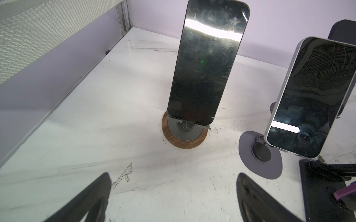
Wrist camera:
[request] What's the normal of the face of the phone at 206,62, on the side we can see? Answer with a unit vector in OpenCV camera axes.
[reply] x=-0.08, y=0.37, z=-0.93
